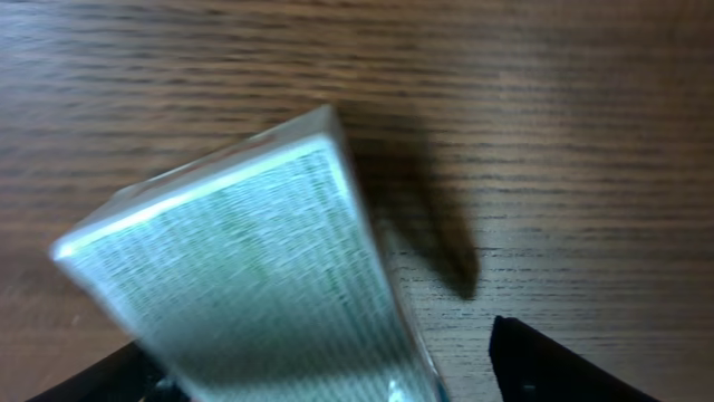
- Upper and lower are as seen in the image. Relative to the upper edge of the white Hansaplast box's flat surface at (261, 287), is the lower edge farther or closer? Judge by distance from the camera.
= farther
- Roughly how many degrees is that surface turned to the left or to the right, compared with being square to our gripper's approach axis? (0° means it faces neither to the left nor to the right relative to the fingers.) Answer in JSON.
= {"direction": "right", "degrees": 4}
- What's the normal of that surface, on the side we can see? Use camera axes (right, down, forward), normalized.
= [0.07, 0.41, -0.91]
